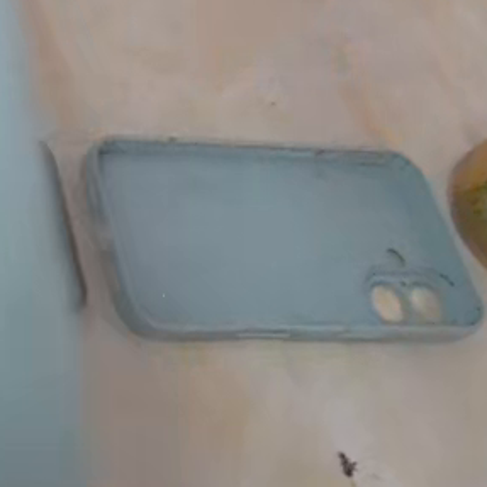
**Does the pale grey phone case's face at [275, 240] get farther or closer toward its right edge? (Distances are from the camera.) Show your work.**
Normal (right, down, forward): (0.54, -0.43, -0.73)
Result: farther

